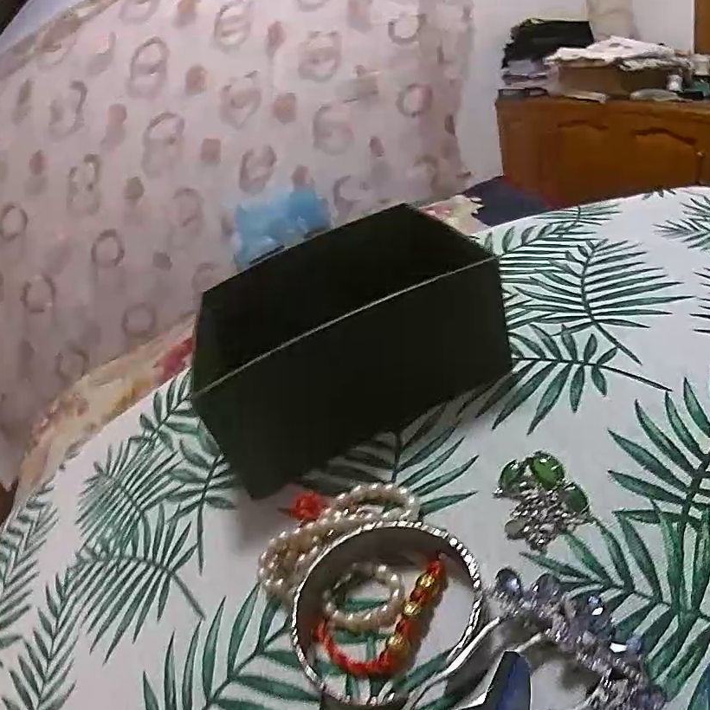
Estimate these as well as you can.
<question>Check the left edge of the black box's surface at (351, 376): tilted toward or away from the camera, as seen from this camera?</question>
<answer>Toward</answer>
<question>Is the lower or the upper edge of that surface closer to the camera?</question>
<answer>Upper</answer>
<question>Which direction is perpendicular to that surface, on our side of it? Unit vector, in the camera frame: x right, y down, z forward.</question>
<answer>x=0.25, y=0.42, z=-0.87</answer>
